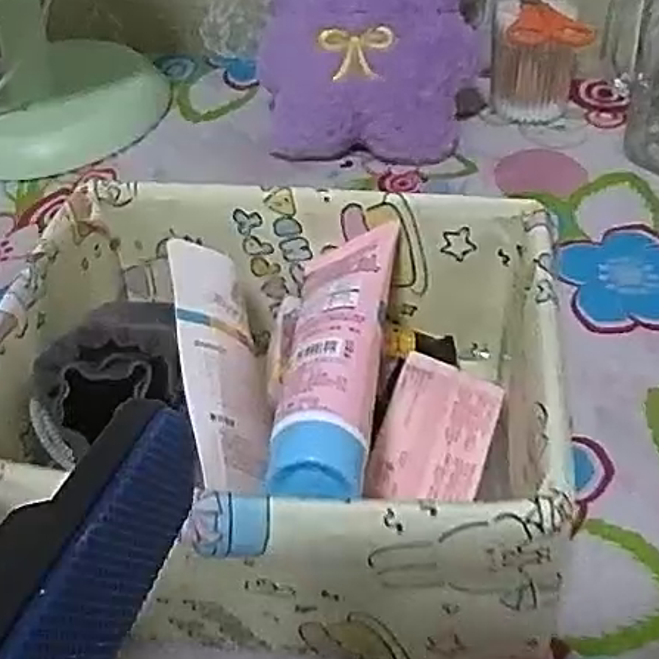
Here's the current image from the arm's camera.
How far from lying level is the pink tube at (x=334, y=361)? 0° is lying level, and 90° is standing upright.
8°
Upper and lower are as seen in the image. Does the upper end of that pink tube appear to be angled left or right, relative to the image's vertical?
right
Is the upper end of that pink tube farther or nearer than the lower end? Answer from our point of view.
farther
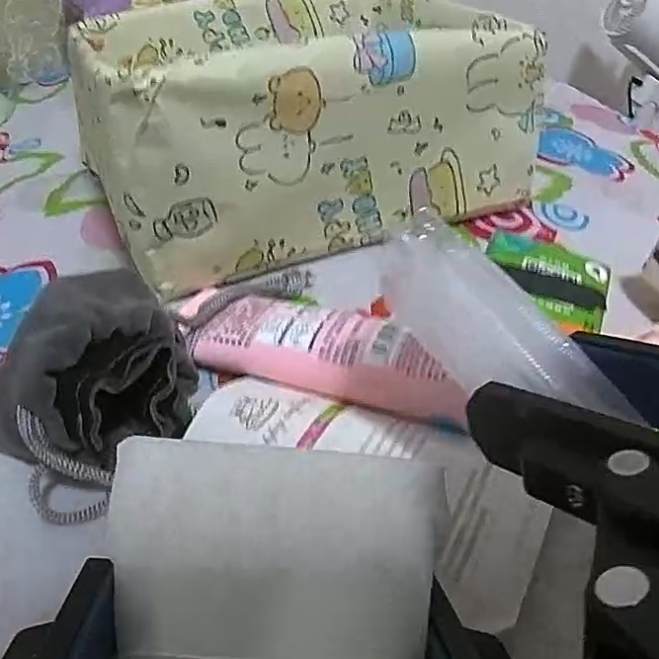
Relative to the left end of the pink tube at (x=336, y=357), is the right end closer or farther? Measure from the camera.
closer
